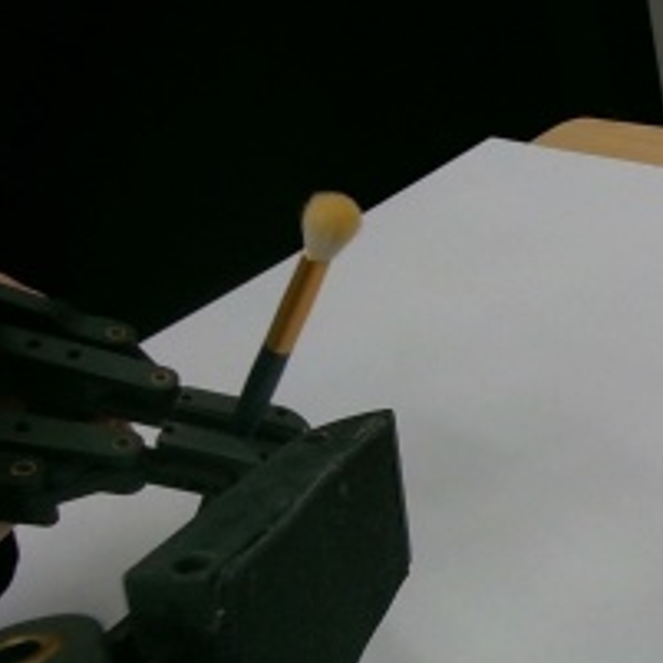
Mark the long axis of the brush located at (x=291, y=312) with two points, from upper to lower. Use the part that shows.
(x=342, y=195) and (x=240, y=433)
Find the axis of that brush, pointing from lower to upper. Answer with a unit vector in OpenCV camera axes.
x=0.30, y=-0.64, z=-0.71
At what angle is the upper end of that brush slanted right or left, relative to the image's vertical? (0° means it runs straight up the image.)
Right by 23°
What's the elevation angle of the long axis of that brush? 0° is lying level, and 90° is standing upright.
43°
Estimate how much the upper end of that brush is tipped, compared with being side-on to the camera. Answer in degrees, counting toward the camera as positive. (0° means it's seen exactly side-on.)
47
